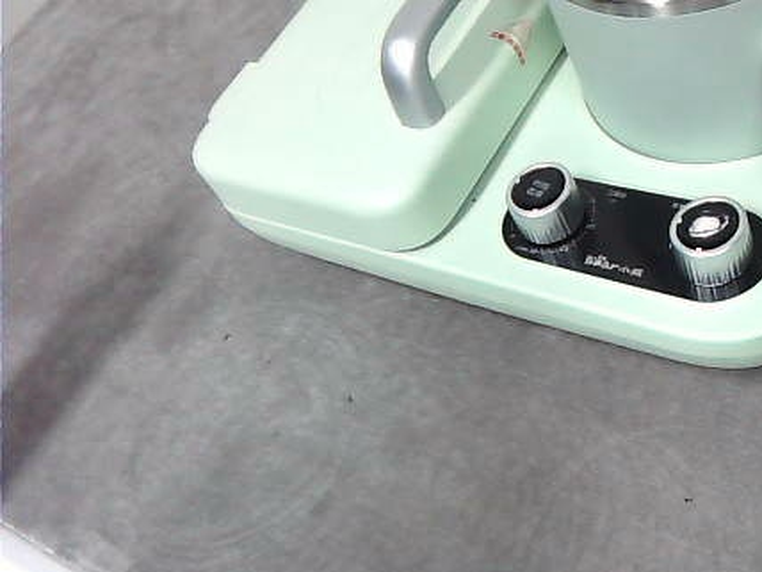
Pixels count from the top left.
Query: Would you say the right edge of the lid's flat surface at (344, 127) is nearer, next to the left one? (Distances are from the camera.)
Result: Yes
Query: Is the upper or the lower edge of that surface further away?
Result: Upper
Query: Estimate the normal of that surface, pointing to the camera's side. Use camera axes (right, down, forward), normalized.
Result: x=-0.48, y=-0.55, z=-0.69
